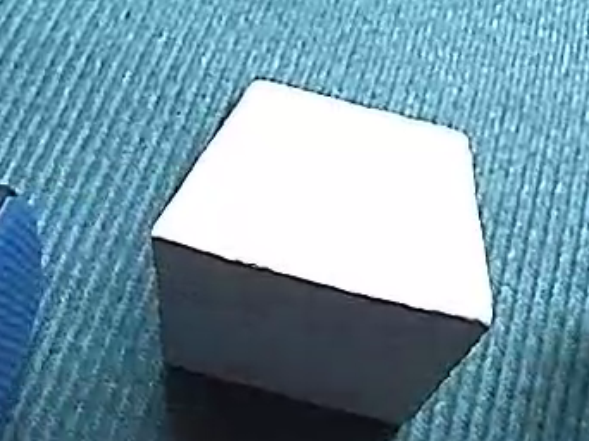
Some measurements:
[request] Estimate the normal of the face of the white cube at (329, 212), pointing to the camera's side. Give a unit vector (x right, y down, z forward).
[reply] [0.11, -0.67, -0.73]
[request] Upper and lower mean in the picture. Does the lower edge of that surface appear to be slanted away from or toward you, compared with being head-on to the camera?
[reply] toward
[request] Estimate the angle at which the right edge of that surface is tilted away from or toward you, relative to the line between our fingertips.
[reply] 6 degrees away
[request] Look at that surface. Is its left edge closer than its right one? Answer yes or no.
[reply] yes
